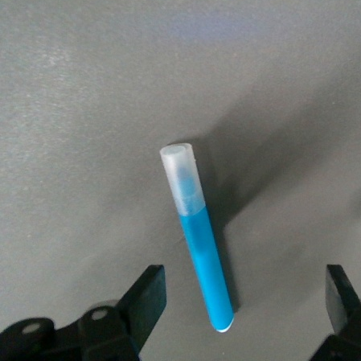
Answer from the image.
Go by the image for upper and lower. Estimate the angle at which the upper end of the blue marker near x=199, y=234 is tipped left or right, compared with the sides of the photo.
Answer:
16° left
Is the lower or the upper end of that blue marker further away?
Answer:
lower
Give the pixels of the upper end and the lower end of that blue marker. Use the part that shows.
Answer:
x=173, y=144 and x=227, y=331
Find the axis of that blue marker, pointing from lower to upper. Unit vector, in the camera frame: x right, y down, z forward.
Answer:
x=-0.25, y=-0.87, z=-0.43
